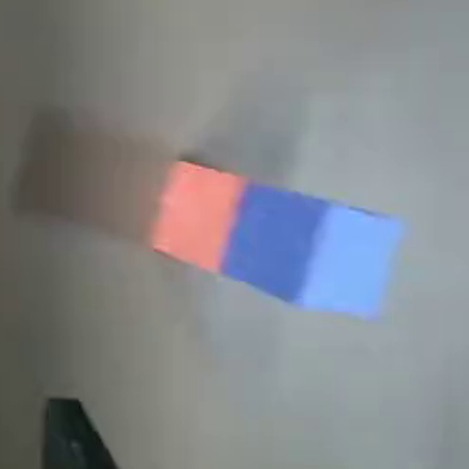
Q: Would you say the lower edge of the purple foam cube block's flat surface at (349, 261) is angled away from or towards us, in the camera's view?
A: away
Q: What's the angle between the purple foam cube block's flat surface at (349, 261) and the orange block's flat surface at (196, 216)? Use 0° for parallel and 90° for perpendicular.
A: 90 deg
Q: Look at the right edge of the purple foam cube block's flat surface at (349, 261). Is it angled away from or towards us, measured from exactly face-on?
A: away
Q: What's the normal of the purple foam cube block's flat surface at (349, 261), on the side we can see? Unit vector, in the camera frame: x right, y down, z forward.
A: (0.69, 0.26, -0.68)
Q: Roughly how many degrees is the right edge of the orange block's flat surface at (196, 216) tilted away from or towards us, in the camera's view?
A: 45 deg towards
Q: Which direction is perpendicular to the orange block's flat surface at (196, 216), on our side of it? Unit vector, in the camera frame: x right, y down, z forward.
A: (-0.67, -0.13, -0.73)
